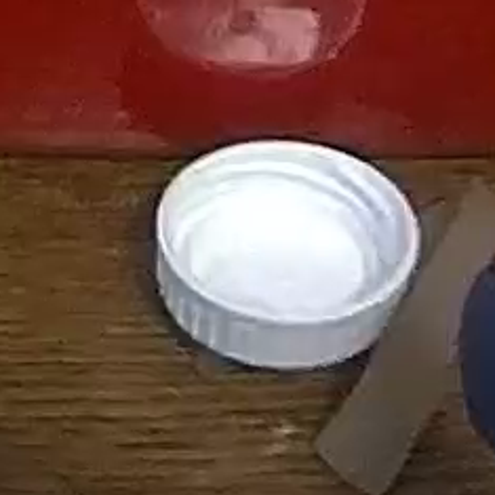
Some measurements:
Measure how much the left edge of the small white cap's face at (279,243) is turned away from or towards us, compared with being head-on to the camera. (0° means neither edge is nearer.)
10° towards us
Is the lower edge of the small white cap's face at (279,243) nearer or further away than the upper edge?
Nearer
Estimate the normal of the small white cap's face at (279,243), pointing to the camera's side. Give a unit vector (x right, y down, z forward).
(0.12, -0.63, -0.76)
